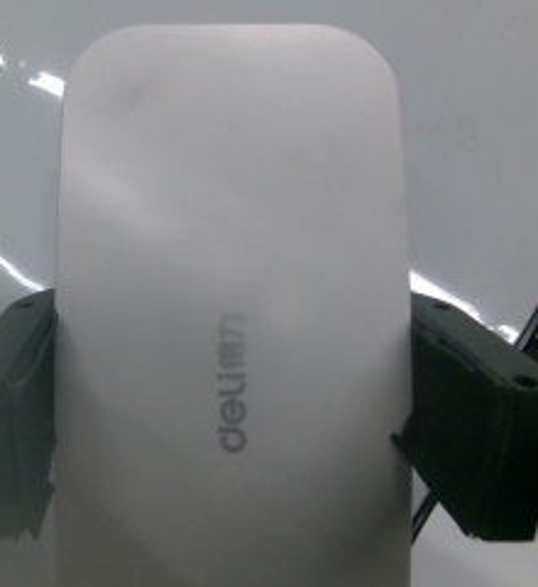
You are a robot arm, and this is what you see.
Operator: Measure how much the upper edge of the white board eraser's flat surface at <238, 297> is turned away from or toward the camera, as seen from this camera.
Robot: 6 degrees away
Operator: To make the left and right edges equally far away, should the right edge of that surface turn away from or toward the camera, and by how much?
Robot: turn it 6 degrees toward the camera
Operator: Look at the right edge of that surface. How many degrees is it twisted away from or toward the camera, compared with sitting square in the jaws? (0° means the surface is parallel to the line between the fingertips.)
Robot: 1 degree toward
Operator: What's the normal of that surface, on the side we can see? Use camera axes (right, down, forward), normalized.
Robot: [0.16, -0.11, -0.98]
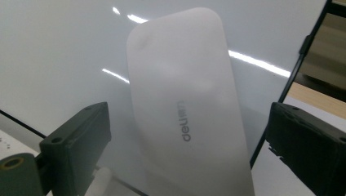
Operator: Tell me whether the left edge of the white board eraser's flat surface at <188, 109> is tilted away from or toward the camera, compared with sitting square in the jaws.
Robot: away
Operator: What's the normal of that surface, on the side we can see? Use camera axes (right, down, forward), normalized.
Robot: [-0.19, -0.04, -0.98]
